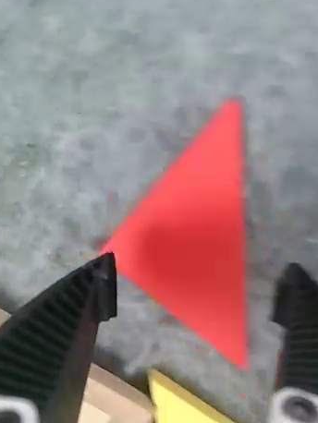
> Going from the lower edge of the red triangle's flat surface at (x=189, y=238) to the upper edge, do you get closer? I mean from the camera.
yes
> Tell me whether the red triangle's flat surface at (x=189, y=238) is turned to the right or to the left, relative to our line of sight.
to the right
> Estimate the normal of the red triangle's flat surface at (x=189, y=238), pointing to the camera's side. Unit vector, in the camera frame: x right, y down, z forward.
[0.10, 0.25, -0.96]
